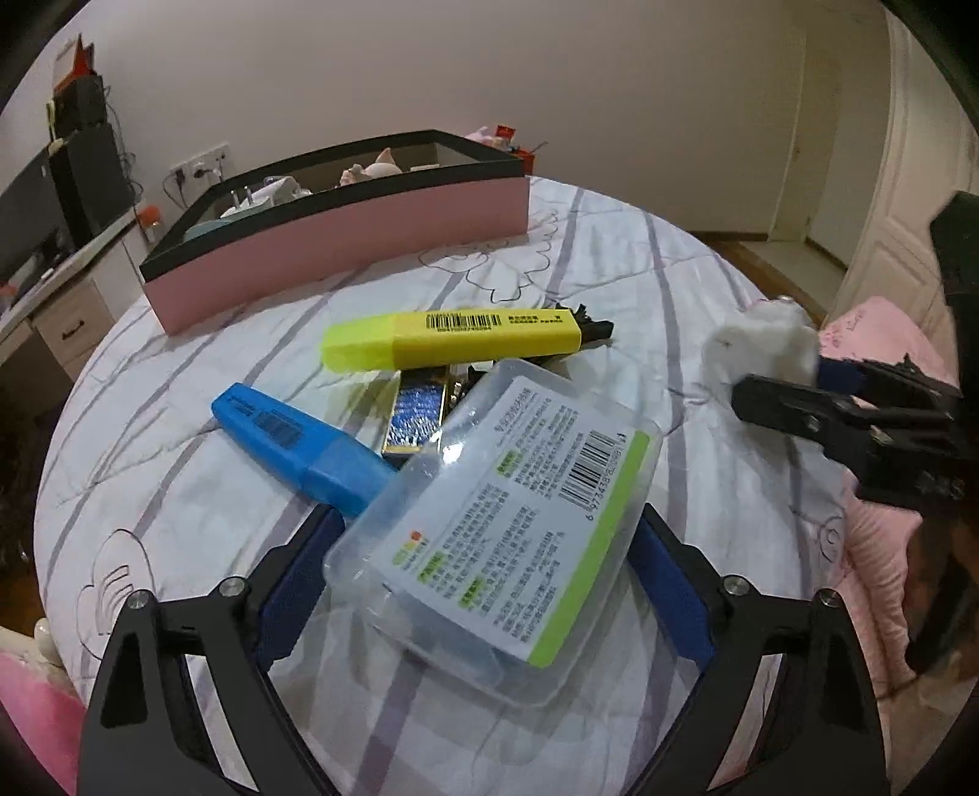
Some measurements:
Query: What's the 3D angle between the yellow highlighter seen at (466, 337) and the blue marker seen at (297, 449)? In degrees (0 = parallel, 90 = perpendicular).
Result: 38 deg.
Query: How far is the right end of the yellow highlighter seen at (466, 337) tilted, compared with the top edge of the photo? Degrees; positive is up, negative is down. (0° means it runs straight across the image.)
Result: 4
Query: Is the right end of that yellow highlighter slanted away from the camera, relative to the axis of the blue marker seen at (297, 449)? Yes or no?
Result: Yes.
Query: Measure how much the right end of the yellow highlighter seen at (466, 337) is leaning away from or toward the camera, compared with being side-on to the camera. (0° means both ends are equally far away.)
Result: 7 deg away from the camera.
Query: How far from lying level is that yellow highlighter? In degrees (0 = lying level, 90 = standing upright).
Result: 3 deg.
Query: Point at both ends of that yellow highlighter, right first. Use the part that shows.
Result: (613, 330) and (320, 351)
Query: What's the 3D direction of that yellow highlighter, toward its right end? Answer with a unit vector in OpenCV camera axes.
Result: (0.98, -0.09, 0.16)
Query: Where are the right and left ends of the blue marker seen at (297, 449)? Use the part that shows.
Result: (381, 499) and (216, 393)
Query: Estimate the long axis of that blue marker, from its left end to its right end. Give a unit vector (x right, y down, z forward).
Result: (0.89, 0.30, -0.35)
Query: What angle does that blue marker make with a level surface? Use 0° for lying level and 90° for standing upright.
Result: 3 deg.
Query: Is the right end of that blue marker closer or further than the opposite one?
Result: Closer.
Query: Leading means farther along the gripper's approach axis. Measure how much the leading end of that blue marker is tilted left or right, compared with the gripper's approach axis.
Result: 63 deg left.
